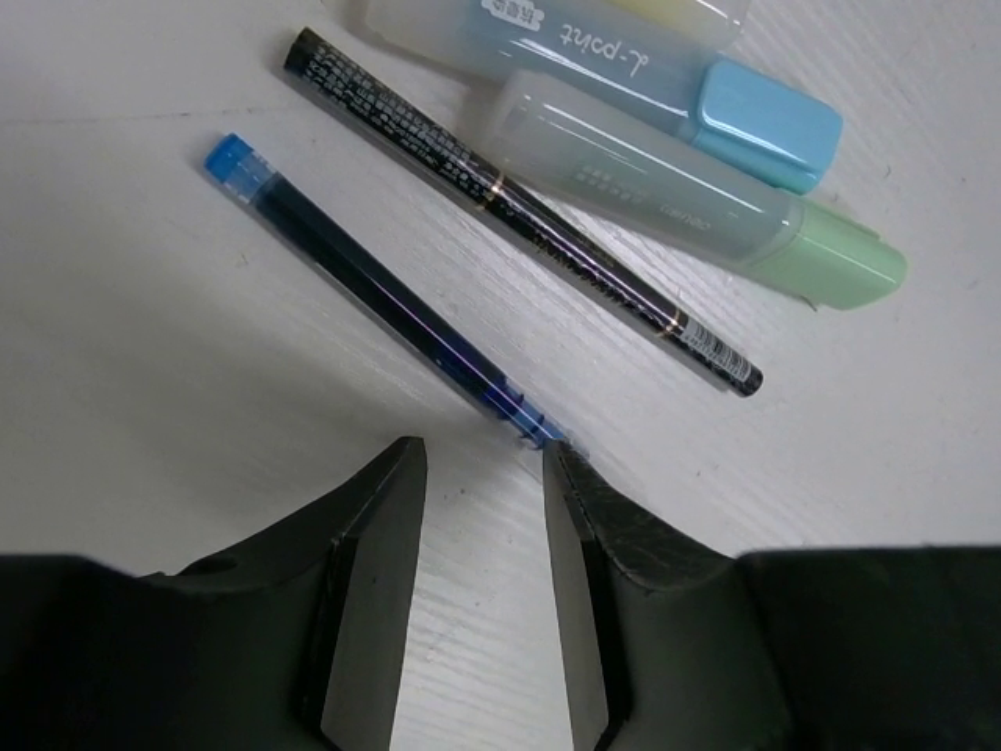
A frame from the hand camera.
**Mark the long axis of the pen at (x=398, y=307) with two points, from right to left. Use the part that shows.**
(x=558, y=446) and (x=214, y=148)

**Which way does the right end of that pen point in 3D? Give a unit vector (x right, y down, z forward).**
(0.69, 0.62, 0.37)

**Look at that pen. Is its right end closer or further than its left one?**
further

